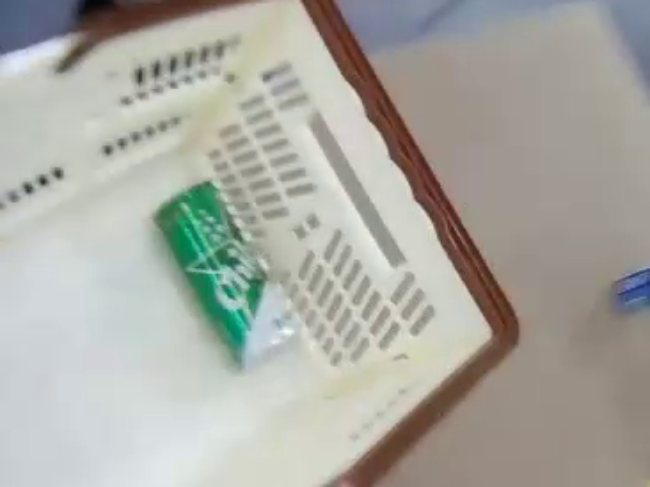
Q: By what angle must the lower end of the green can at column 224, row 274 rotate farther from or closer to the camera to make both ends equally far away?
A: Turn it farther from the camera by 8°.
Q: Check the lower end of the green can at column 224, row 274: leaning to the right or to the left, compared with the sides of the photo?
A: Right.
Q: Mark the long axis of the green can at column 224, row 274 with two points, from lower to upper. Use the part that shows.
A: column 274, row 350 and column 176, row 196
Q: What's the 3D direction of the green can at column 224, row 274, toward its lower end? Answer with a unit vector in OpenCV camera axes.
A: (0.55, 0.83, -0.08)
